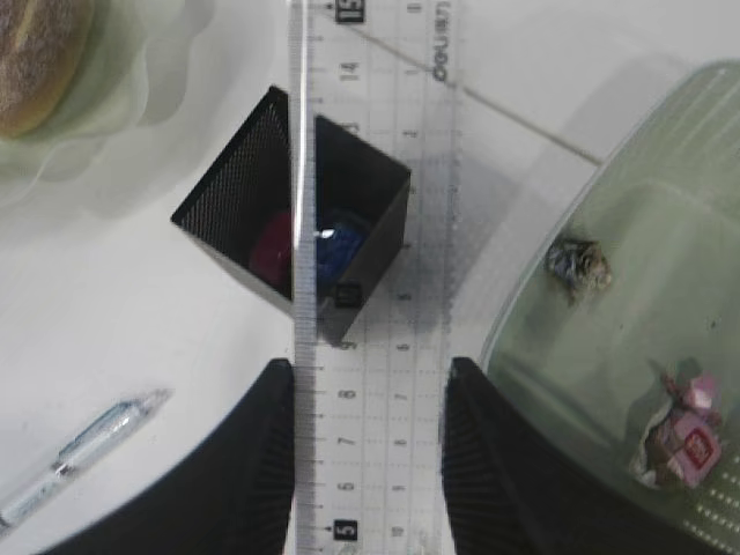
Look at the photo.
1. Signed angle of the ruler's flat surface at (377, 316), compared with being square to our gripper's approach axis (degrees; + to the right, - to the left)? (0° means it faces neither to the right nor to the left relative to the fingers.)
1
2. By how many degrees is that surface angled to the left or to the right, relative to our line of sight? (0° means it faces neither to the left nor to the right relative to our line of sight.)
To the right by 4 degrees.
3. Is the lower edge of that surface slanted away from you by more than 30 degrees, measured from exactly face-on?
No.
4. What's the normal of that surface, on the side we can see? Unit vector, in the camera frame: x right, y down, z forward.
[0.05, 0.22, -0.97]
